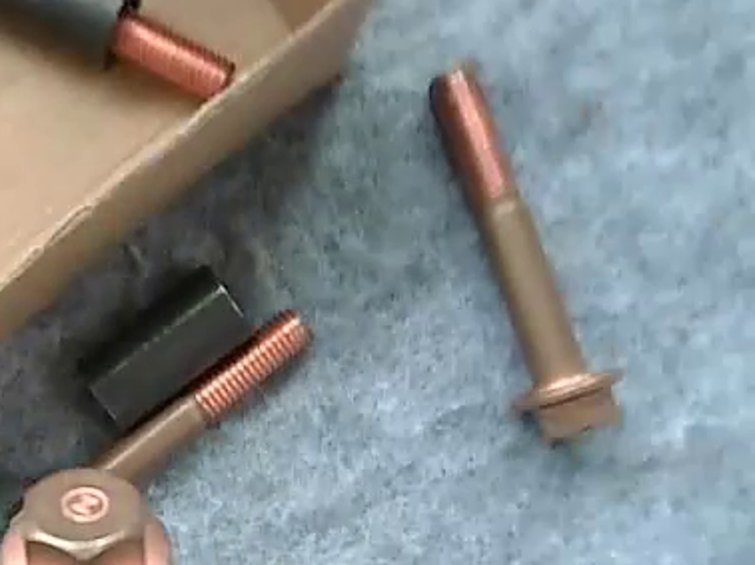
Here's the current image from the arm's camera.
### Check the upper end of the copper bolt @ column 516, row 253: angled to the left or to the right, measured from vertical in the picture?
Left

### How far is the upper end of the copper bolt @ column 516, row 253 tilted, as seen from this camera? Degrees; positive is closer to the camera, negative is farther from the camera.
-5

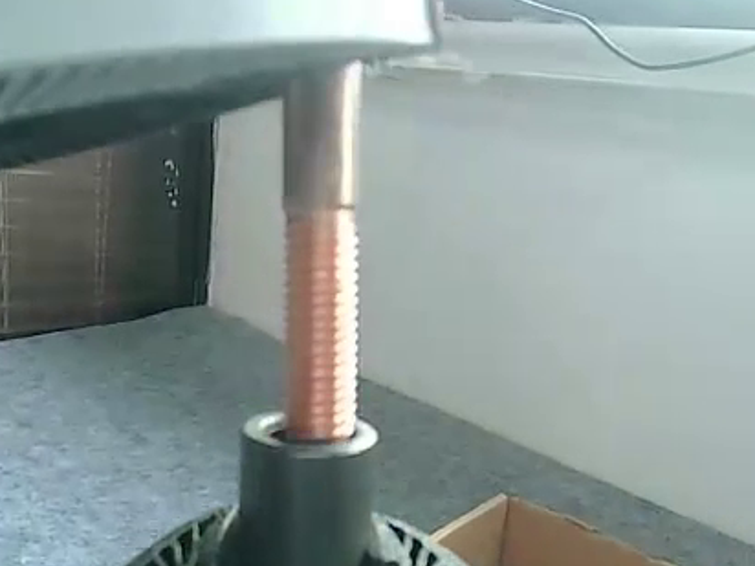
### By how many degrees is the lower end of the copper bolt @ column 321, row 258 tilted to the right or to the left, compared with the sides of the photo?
0°

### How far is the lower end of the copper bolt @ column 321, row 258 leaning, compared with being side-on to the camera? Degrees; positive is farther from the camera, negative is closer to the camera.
7

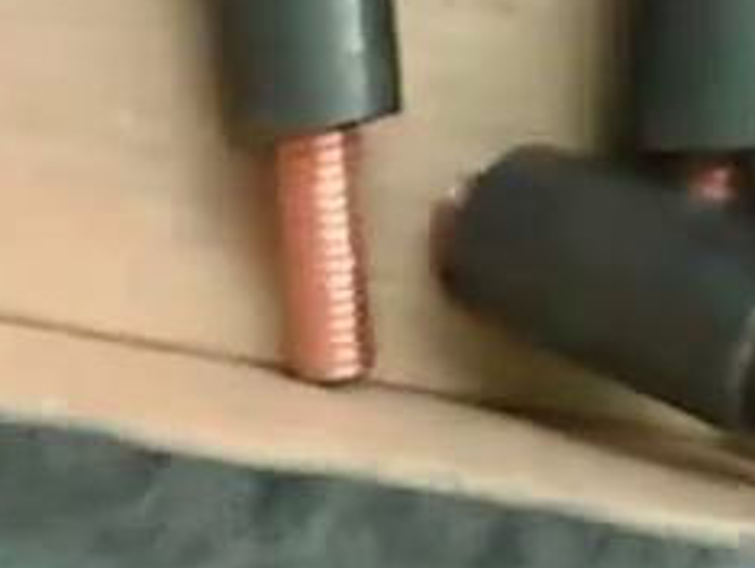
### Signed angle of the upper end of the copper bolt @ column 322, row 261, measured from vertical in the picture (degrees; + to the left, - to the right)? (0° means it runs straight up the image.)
7

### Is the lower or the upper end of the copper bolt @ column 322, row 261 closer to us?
Upper

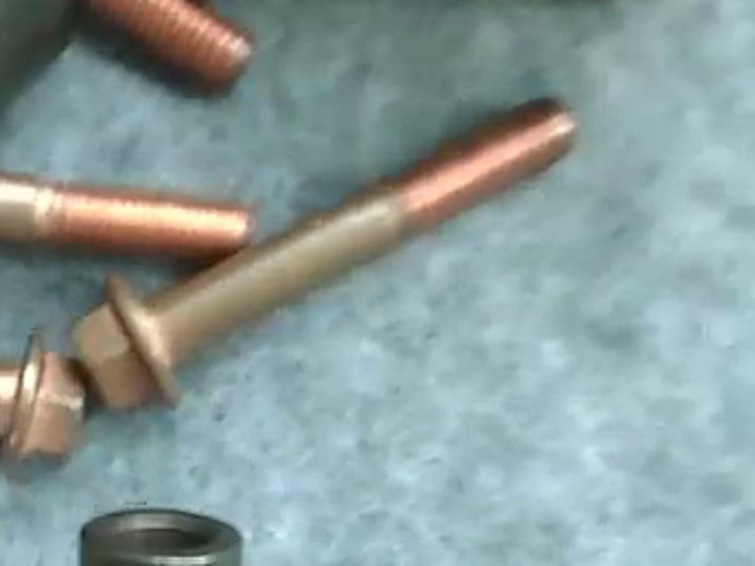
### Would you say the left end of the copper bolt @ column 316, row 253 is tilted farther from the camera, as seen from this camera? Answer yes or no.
No

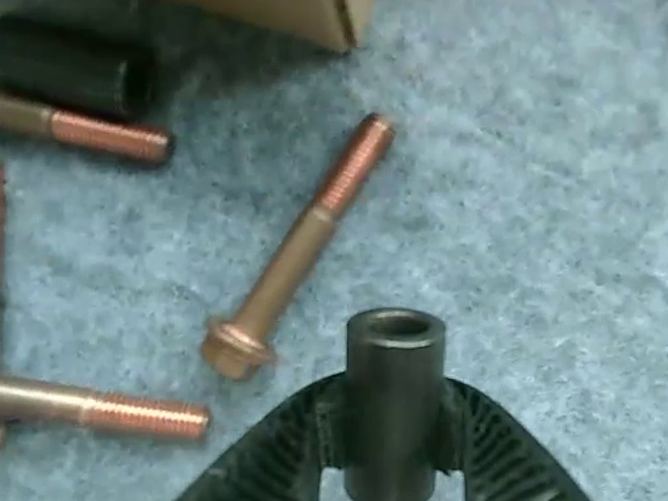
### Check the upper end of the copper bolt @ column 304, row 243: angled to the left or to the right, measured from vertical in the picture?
Right

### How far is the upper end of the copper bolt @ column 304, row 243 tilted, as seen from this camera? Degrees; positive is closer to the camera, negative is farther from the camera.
-1

